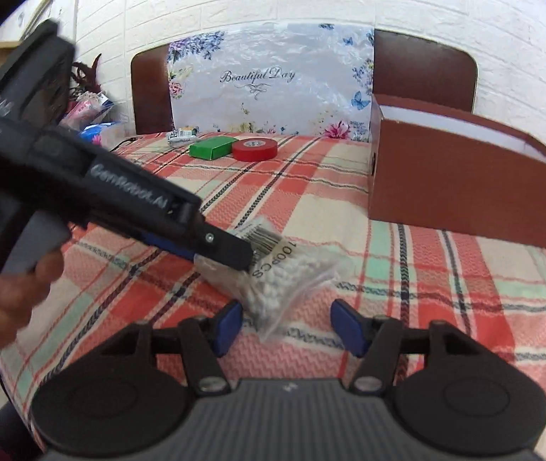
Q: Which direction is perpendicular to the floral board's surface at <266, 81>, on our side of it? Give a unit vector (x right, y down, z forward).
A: [-0.34, 0.51, -0.79]
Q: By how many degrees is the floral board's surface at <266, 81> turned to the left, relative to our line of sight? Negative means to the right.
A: 22
